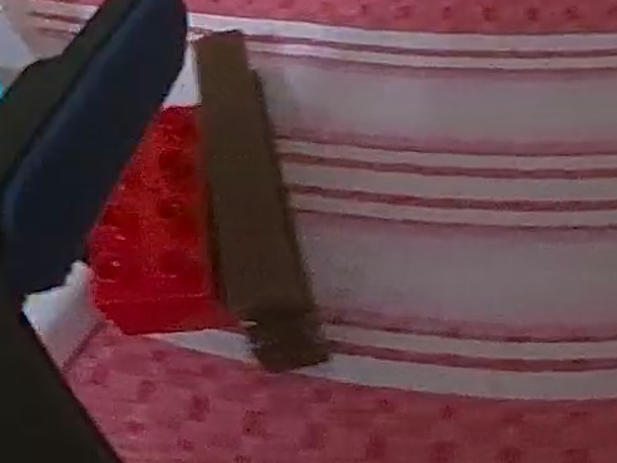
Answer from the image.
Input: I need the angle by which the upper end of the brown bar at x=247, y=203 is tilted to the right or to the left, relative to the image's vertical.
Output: 11 degrees to the left
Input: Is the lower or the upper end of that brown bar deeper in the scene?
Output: the upper end
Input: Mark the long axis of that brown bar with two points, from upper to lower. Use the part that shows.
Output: x=220, y=33 and x=285, y=370
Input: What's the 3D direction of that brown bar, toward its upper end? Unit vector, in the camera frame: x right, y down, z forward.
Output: (-0.18, -0.83, 0.53)
